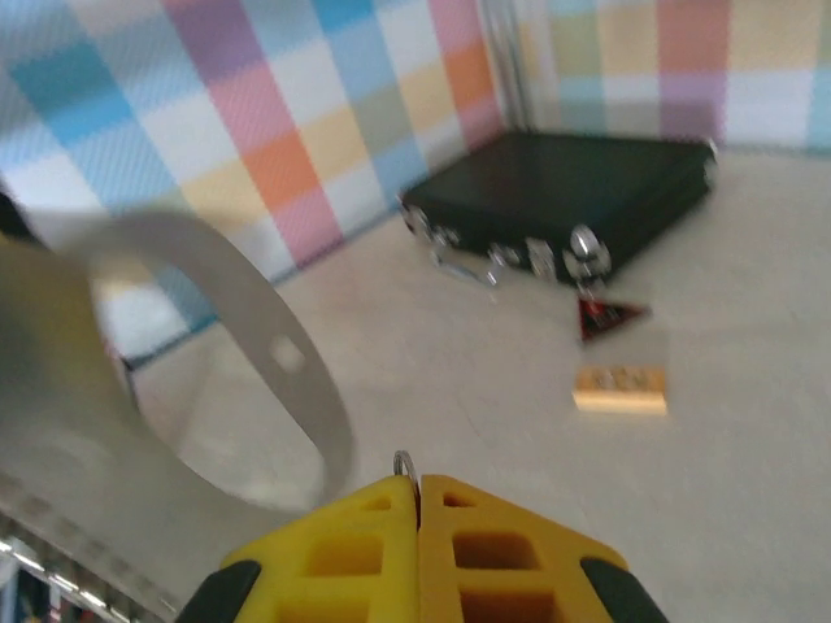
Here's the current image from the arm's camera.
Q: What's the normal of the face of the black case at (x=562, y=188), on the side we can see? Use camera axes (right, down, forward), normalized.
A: x=-0.30, y=-0.78, z=-0.55
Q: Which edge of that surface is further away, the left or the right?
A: left
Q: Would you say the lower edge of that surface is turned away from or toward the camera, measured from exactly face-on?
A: toward
